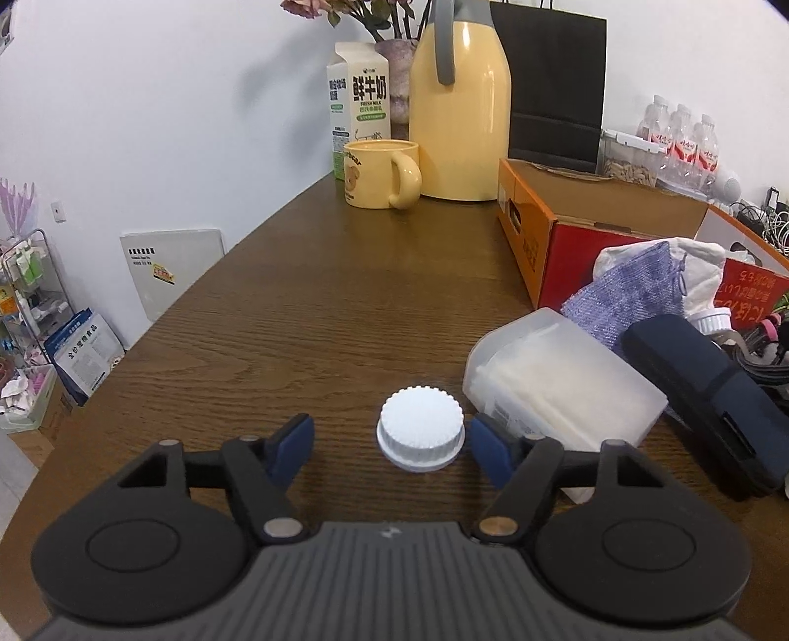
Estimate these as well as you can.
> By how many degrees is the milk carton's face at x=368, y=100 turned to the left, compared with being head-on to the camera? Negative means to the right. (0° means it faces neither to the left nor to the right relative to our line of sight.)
-29
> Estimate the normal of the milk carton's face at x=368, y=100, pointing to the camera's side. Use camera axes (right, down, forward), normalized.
[0.55, 0.46, -0.70]
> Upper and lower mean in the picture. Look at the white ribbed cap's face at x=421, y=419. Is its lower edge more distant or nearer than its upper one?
nearer
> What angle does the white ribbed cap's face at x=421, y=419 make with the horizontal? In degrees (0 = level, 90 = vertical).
5 degrees
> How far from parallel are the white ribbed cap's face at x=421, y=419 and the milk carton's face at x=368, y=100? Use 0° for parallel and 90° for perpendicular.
84 degrees
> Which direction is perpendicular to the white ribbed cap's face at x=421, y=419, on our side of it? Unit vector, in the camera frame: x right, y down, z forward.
[-0.01, -0.76, -0.65]
